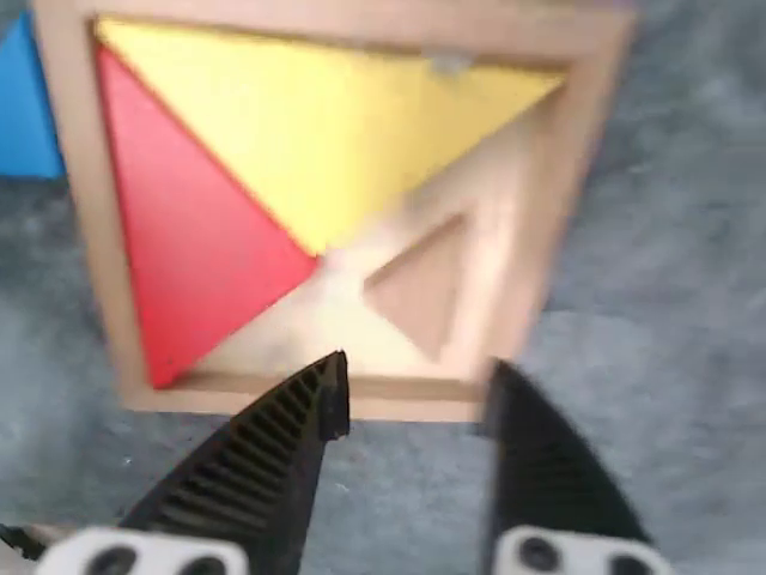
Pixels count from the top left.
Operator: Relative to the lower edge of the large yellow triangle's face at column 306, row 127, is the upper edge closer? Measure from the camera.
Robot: Yes.
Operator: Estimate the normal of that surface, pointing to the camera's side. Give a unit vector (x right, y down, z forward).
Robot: (0.01, 0.53, -0.85)
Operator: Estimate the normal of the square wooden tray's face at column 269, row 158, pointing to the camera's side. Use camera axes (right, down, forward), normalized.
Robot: (0.01, 0.54, -0.84)
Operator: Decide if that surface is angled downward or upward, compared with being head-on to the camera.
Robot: Down.
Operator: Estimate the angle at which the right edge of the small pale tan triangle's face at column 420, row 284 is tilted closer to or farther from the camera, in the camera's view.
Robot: 0 degrees.
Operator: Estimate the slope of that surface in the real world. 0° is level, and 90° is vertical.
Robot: 6 degrees.
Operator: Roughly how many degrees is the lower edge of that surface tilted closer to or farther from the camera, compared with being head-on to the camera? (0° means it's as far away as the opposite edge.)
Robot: 28 degrees farther.
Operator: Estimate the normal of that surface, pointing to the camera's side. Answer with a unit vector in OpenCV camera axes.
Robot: (-0.07, 0.48, -0.87)
